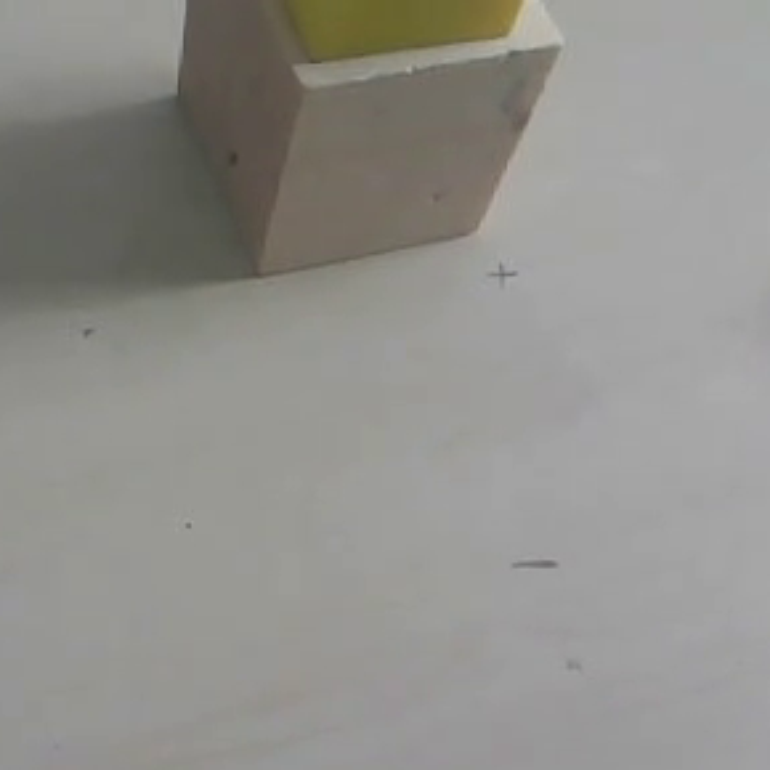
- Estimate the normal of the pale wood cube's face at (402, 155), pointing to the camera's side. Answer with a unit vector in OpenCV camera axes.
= [0.37, 0.81, -0.46]
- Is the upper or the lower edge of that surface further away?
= Lower.
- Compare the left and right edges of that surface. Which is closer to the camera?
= Left.
